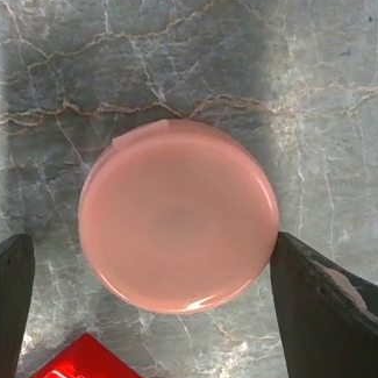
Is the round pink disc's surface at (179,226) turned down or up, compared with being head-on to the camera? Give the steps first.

Normal (right, down, forward): (0.07, 0.30, -0.95)
Result: Down

